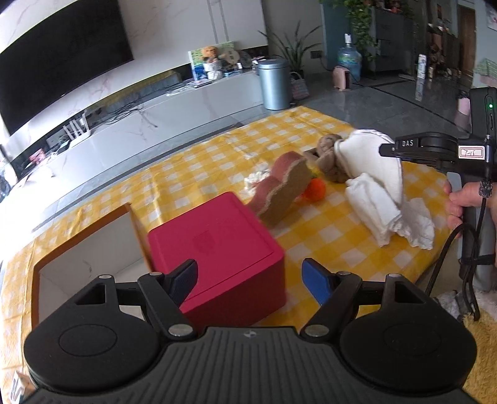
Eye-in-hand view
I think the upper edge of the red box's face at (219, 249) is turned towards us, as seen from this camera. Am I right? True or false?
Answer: False.
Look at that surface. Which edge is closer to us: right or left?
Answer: Right.
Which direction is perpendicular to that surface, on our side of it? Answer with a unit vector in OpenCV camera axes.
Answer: [-0.16, -0.72, -0.68]
